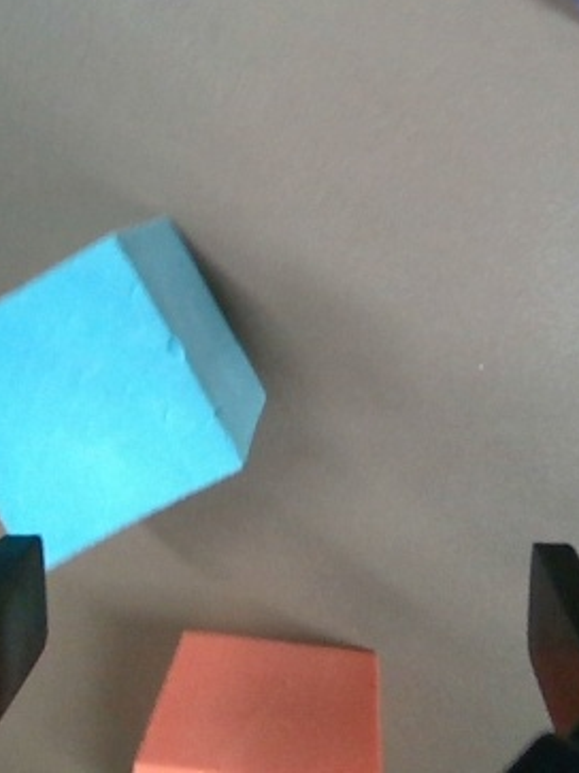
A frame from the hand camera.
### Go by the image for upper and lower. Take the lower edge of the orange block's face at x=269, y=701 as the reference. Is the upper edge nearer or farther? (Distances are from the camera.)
Farther.

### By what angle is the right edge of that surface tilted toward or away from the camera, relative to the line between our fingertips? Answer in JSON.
{"direction": "away", "degrees": 8}

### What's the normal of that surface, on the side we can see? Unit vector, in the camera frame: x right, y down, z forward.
[0.10, -0.96, -0.27]

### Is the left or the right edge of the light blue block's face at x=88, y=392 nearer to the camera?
The right edge.

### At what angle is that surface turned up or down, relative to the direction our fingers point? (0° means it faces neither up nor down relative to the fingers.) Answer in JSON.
{"direction": "down", "degrees": 2}

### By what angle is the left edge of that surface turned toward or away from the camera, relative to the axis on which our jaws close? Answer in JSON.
{"direction": "away", "degrees": 1}

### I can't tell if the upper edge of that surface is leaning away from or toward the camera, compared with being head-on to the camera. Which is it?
Toward.

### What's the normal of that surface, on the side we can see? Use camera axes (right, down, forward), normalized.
[-0.09, 0.25, -0.96]

